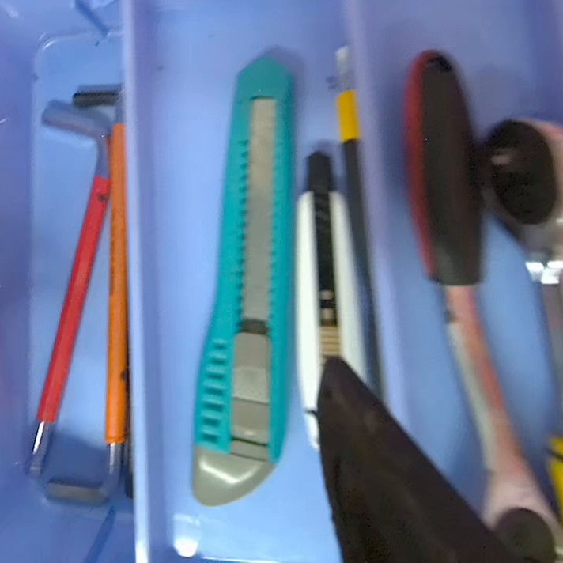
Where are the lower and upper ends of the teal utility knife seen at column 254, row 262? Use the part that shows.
column 236, row 513 and column 268, row 57
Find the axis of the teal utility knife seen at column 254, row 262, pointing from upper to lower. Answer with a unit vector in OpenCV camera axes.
[-0.10, 0.99, 0.11]
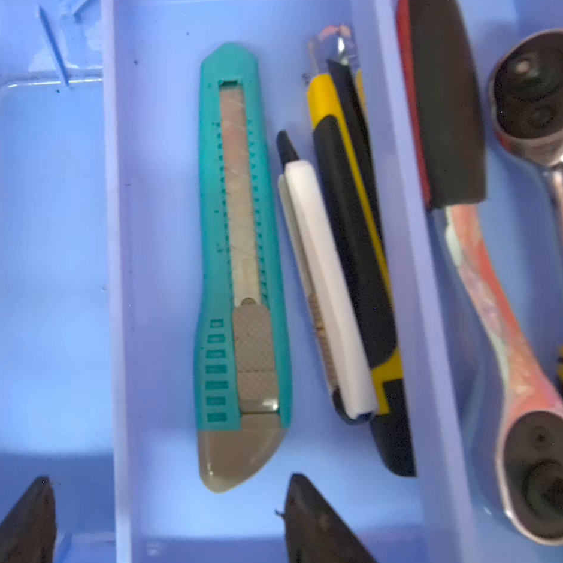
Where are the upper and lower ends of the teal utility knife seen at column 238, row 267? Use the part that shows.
column 230, row 43 and column 246, row 494
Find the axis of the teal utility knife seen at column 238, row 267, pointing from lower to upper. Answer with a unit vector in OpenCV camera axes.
[-0.05, -0.98, 0.19]
